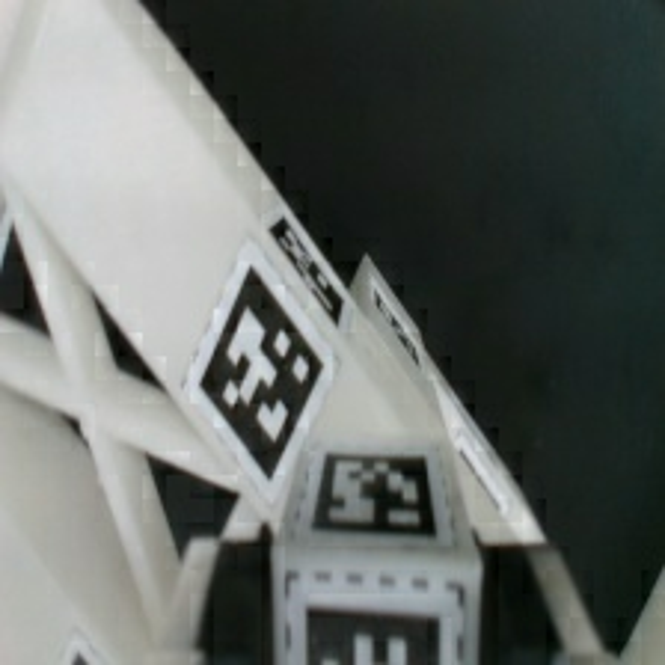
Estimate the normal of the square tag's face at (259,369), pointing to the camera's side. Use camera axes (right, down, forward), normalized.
x=-0.06, y=0.22, z=-0.97
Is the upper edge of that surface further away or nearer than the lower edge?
Nearer.
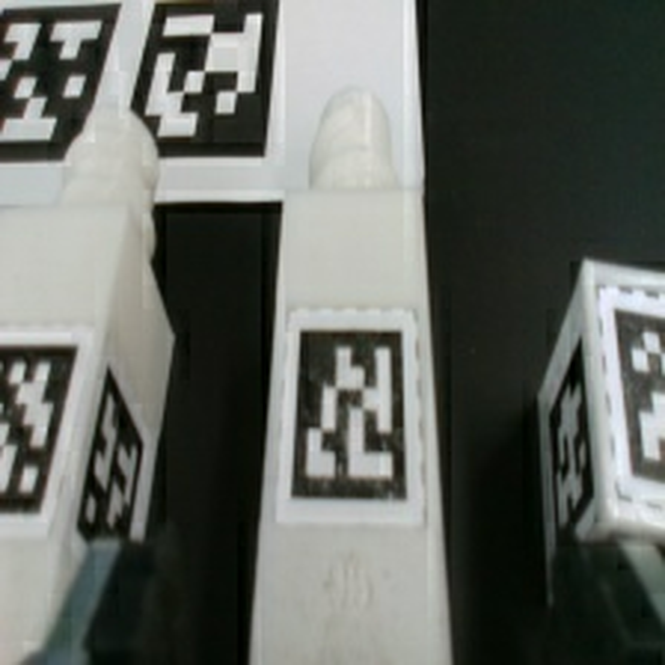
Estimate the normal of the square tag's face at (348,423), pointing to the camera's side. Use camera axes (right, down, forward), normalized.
x=-0.06, y=-0.57, z=-0.82
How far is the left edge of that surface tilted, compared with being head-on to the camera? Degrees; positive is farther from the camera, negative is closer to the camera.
2
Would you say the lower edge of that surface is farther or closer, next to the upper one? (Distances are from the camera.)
Closer.
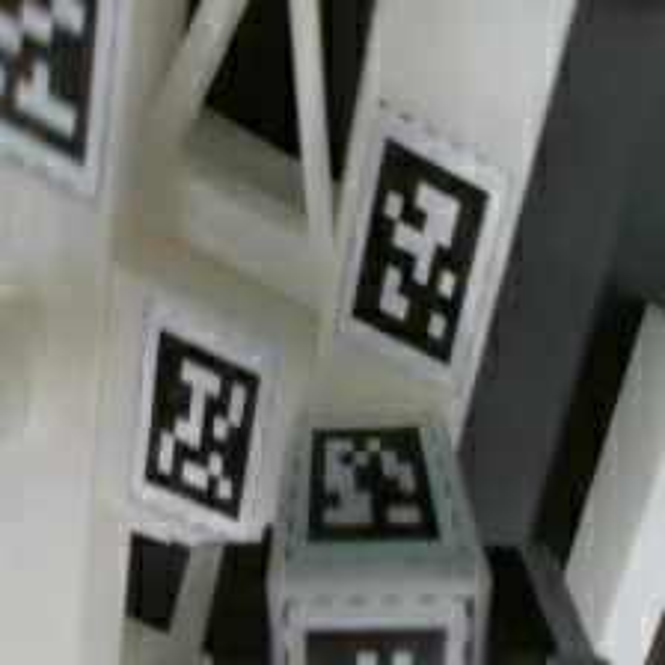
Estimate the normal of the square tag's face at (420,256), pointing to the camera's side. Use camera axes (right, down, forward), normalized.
x=-0.08, y=0.36, z=-0.93
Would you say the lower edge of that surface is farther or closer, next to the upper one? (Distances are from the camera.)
Farther.
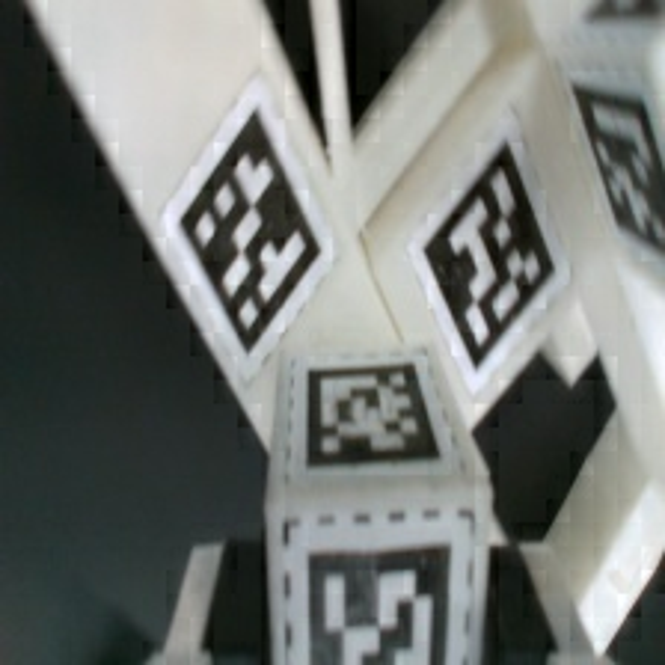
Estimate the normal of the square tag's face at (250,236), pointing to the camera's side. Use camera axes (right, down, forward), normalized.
x=0.06, y=0.33, z=-0.94
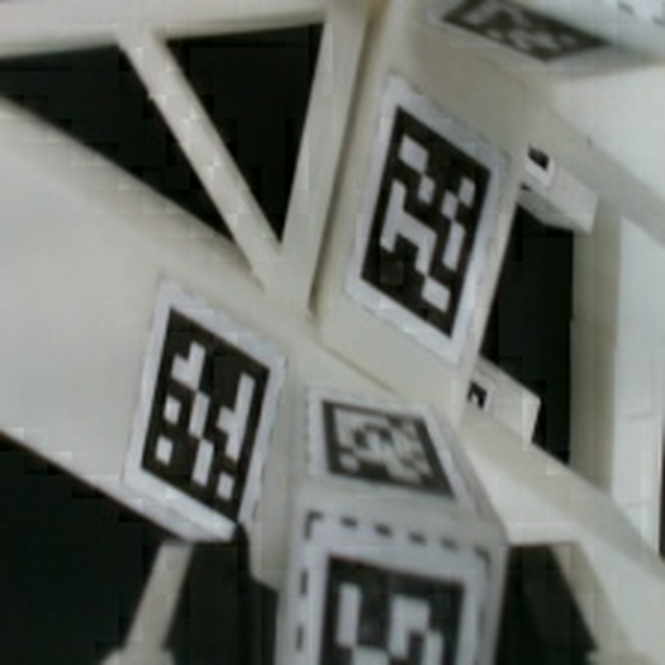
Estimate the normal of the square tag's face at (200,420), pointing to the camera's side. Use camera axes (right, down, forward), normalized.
x=0.06, y=0.21, z=-0.98
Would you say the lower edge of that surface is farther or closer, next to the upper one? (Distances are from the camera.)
Farther.
